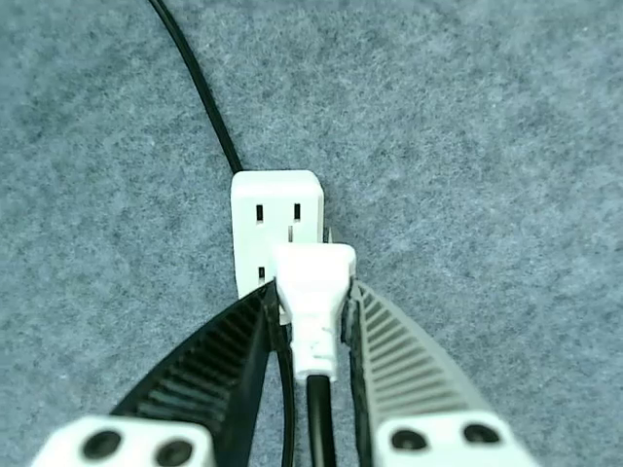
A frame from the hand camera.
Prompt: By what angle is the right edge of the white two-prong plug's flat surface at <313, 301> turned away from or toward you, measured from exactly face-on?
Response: 0°

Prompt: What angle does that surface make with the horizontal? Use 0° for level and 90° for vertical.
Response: 48°

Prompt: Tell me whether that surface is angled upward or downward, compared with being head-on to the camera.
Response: Upward

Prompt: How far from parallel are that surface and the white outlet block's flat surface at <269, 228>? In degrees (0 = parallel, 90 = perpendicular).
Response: 55°

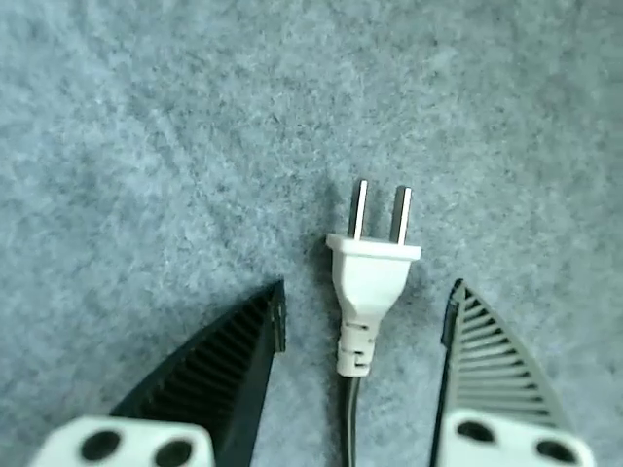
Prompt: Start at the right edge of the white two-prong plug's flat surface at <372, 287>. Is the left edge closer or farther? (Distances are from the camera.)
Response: Closer

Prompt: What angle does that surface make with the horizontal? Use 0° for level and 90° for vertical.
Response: 13°

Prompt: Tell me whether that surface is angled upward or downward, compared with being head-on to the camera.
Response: Downward

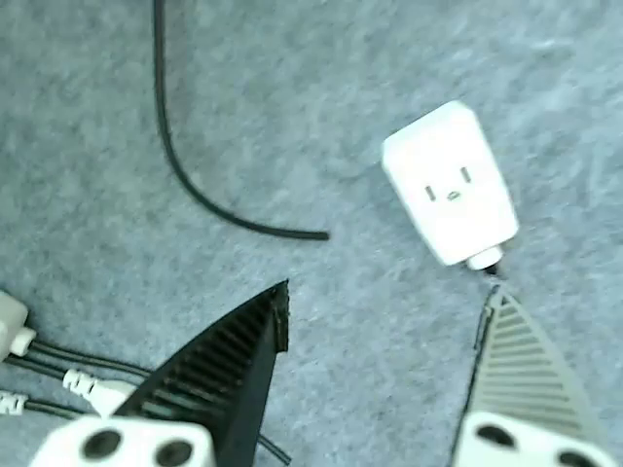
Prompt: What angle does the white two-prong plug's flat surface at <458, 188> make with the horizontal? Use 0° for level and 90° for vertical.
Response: 5°

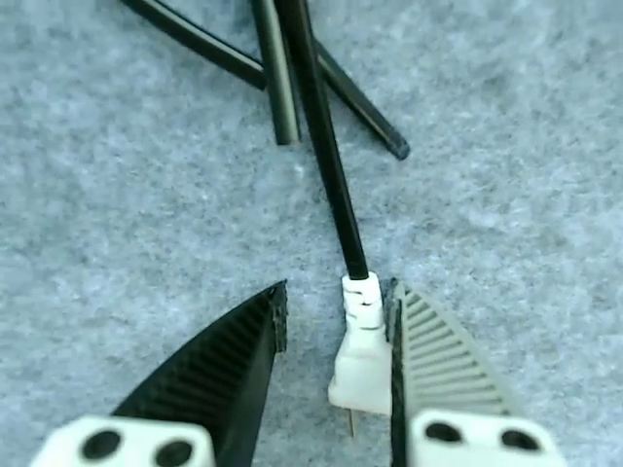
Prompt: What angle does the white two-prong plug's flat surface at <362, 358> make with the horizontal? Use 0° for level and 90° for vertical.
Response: 4°

